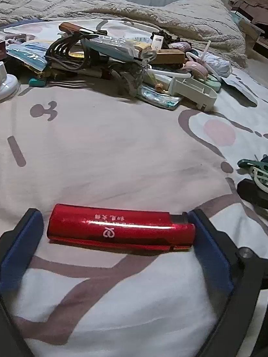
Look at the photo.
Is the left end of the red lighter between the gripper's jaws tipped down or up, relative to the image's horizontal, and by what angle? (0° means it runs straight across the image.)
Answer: Up by 6 degrees
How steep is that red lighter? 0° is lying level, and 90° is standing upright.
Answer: 4 degrees
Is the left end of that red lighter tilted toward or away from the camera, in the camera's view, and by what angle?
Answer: Toward by 1 degree
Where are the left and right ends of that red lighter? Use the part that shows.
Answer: (48, 220) and (195, 234)
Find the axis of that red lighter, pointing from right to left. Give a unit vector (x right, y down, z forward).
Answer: [-0.99, -0.10, -0.06]
